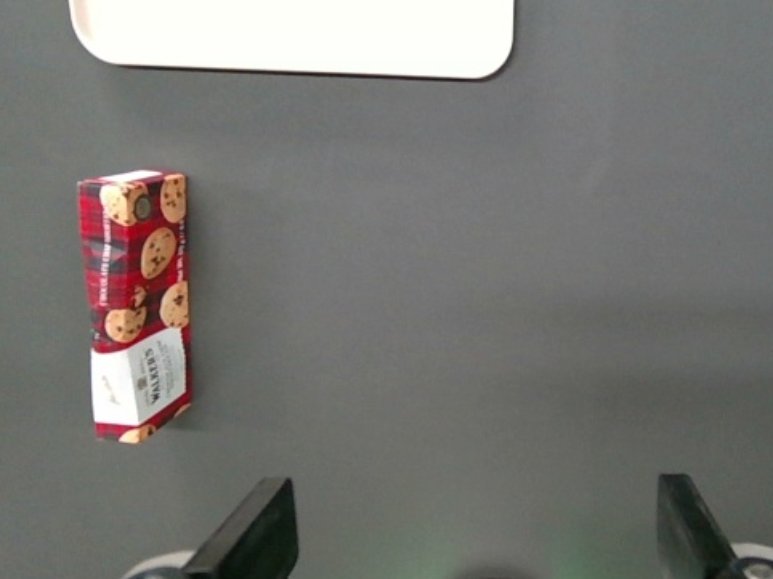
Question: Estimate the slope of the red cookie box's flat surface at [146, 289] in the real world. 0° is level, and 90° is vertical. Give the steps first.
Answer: Normal (right, down, forward): x=0.93, y=0.16, z=-0.33
Up: x=-0.19, y=0.28, z=-0.94
Result: 80°

